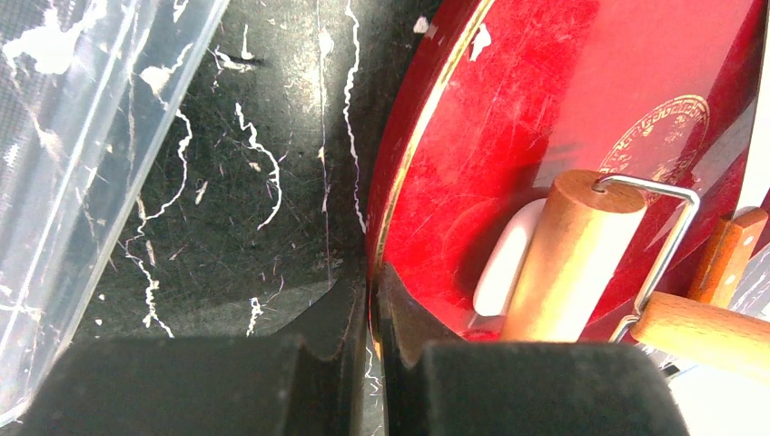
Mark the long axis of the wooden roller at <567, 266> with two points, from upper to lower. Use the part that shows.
<606, 175> and <530, 354>
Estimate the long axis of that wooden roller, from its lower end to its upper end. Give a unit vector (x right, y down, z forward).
[0.11, -0.87, -0.49]
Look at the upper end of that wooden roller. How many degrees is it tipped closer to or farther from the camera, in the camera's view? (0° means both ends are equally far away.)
closer by 31 deg
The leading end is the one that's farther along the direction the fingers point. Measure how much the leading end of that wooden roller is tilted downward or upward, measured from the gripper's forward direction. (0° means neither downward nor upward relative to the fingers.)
up by 70 deg
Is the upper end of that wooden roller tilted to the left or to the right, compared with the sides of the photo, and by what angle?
right by 23 deg
